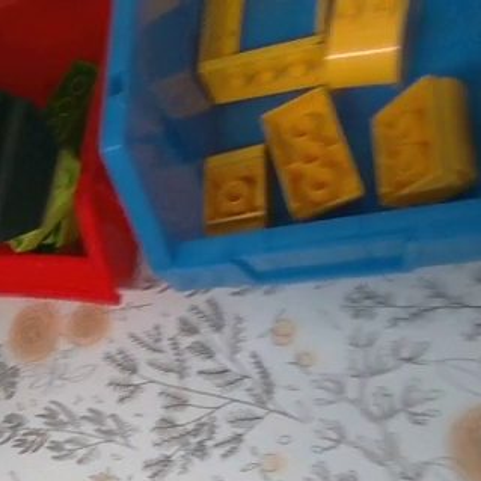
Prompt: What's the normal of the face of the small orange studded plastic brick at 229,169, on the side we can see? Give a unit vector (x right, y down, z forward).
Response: [-0.29, -0.33, -0.90]

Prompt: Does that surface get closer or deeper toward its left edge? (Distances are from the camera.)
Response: deeper

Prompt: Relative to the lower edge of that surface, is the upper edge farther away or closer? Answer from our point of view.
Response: farther away

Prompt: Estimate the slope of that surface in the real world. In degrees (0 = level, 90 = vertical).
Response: 3 degrees

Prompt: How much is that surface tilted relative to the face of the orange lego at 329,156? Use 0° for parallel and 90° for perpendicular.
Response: 4 degrees

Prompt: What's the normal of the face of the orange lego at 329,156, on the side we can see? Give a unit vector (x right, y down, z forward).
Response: [-0.35, -0.31, -0.88]

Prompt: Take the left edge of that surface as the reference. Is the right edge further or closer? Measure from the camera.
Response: closer

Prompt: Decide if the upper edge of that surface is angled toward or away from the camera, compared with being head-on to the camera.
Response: away

